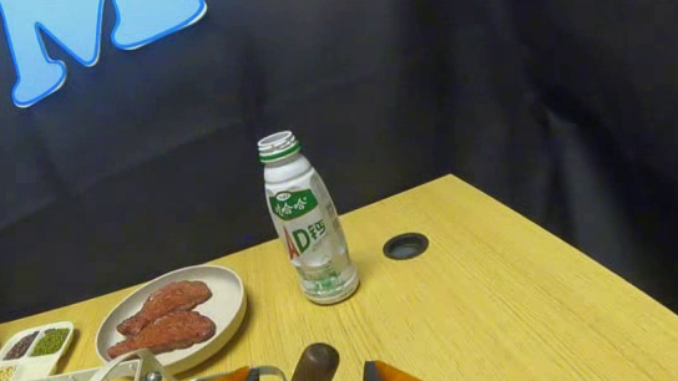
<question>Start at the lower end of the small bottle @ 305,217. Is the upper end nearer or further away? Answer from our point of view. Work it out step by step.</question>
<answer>Ends: upper 275,133; lower 336,302
Axis, lower to upper (right, down, forward): [-0.26, -0.92, -0.28]
Result: nearer</answer>
